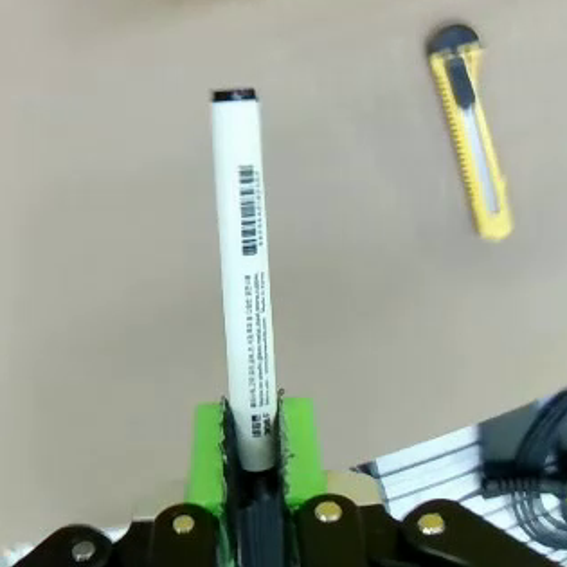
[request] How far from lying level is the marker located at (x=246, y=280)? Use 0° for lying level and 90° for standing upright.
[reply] 2 degrees.
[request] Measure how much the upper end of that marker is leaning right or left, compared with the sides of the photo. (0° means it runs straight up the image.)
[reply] Left by 5 degrees.
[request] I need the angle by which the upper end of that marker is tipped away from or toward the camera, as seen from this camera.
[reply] Toward the camera by 15 degrees.
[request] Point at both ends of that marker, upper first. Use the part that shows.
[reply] (x=229, y=90) and (x=260, y=470)
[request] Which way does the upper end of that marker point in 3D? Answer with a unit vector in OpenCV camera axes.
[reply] [-0.07, -0.97, -0.25]
